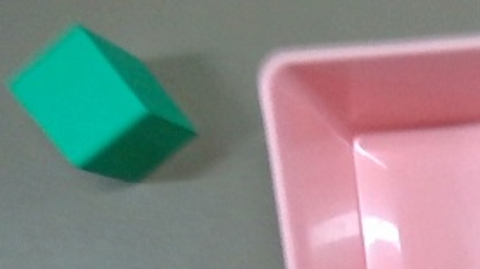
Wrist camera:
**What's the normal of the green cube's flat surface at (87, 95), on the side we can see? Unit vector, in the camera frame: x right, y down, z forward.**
(-0.39, -0.17, -0.90)

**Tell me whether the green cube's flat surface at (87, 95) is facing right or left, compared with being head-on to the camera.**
Left.

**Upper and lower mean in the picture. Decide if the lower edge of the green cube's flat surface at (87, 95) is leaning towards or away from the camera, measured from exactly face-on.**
Towards.

